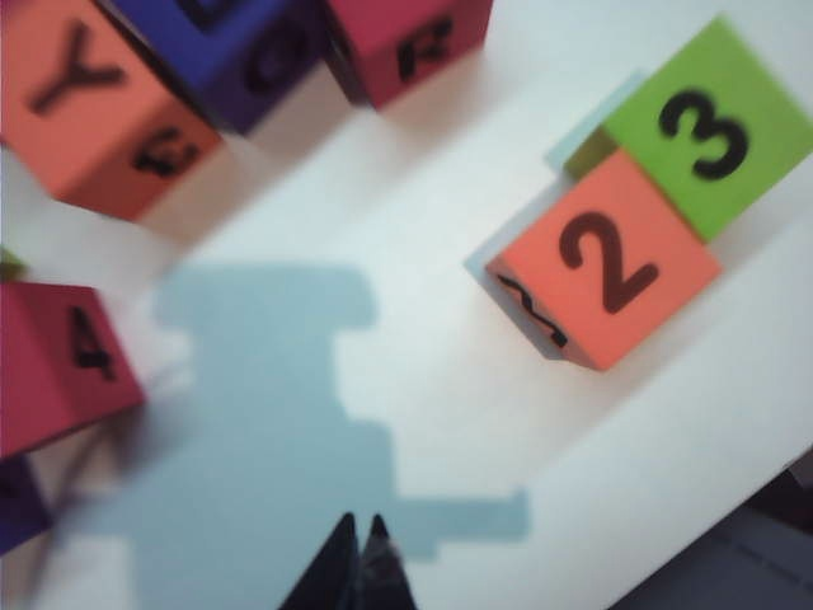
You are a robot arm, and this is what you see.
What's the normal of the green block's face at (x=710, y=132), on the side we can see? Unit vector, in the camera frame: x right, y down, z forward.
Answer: [-0.02, 0.03, -1.00]
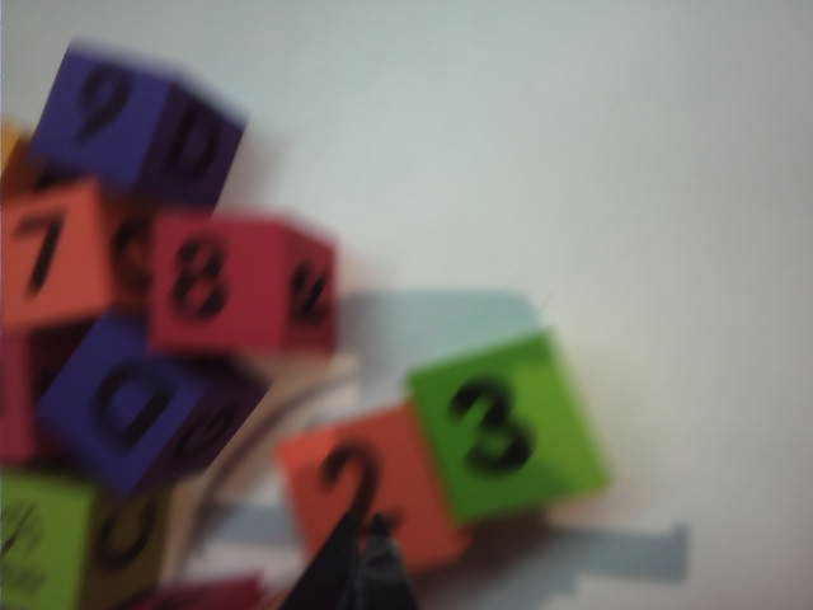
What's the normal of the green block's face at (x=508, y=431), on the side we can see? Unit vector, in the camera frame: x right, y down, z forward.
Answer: [-0.25, -0.11, -0.96]
